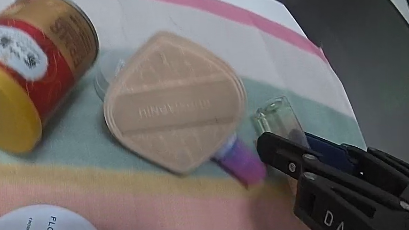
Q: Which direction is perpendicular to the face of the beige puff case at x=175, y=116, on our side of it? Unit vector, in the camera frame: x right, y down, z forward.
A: [0.14, 0.37, -0.92]
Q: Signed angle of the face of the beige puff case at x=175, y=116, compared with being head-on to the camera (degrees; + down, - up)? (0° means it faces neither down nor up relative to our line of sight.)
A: 22
